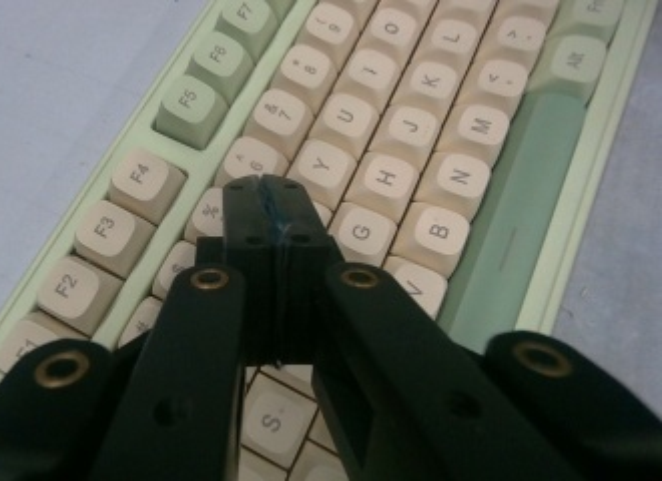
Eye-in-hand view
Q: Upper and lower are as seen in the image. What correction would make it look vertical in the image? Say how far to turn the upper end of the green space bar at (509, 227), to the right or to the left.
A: turn it left by 18°
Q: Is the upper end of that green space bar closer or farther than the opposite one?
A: farther
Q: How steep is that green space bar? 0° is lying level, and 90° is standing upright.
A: 0°
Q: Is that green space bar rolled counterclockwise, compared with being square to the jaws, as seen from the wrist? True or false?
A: false
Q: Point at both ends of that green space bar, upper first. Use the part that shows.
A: (552, 94) and (468, 347)
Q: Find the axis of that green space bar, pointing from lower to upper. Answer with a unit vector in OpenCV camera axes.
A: x=0.38, y=-0.86, z=0.34
